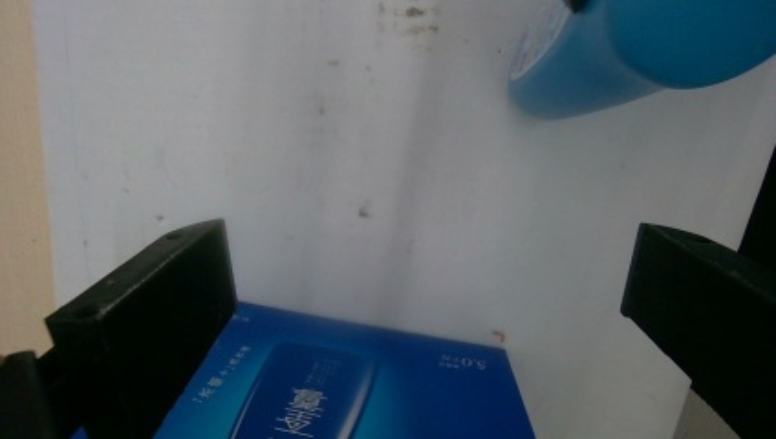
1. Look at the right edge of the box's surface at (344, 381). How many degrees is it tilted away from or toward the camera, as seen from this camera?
away by 10°
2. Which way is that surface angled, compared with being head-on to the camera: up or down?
up
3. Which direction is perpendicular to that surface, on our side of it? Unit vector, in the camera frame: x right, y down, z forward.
(0.14, -0.96, -0.23)
